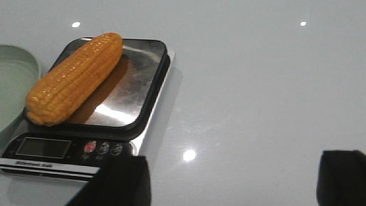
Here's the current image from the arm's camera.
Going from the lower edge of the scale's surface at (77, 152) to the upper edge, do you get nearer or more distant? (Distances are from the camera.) more distant
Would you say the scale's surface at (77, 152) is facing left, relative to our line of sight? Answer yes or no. yes
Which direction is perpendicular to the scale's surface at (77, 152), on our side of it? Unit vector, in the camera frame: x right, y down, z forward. x=-0.21, y=-0.57, z=-0.79
